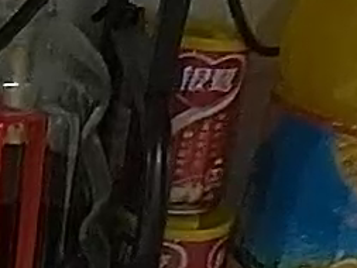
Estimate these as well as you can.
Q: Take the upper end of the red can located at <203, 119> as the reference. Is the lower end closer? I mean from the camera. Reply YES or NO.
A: NO
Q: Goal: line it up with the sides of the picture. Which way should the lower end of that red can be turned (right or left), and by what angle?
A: turn it right by 7 degrees
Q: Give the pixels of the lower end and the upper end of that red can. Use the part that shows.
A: <192, 216> and <216, 22>
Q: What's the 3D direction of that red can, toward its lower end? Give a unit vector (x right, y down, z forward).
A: x=-0.08, y=0.95, z=0.30
